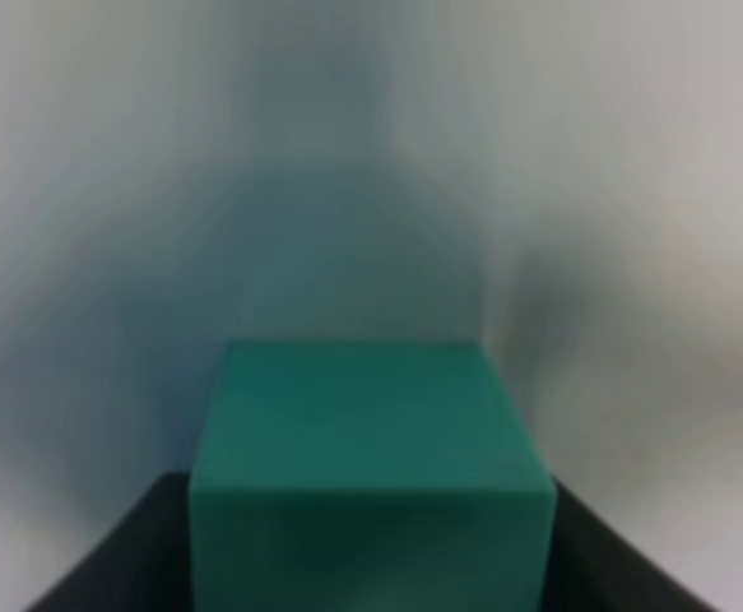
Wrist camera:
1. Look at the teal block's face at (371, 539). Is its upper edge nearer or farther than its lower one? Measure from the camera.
Nearer
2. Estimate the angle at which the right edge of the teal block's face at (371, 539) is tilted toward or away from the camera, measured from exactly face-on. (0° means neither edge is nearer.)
Away by 6°
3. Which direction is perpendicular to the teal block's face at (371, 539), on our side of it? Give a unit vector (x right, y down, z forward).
x=0.10, y=0.28, z=-0.96
